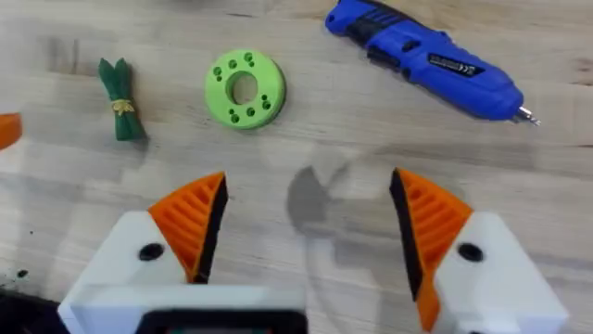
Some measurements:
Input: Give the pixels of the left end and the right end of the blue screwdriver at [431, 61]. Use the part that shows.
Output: [333, 3] and [539, 125]
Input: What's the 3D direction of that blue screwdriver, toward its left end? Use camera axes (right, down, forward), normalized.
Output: (-0.80, -0.57, 0.19)
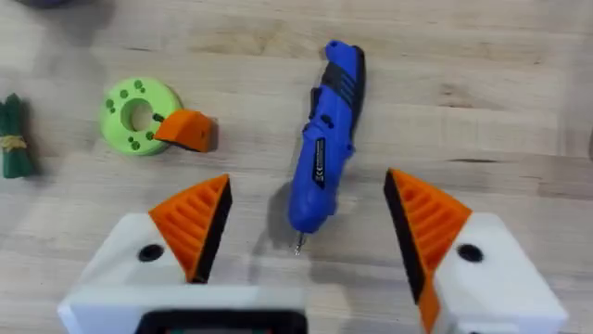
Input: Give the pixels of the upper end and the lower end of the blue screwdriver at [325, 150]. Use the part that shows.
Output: [353, 44] and [298, 254]
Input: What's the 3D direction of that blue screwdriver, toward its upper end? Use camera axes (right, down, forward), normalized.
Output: (0.26, -0.96, 0.10)
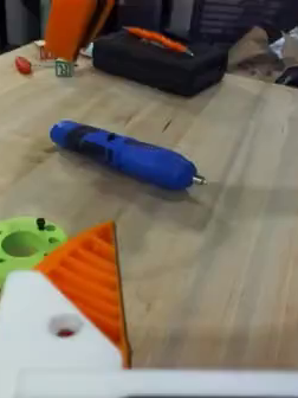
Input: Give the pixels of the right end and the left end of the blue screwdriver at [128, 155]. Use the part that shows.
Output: [205, 182] and [51, 128]
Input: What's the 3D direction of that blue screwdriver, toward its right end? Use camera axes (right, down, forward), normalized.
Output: (0.86, 0.34, -0.38)
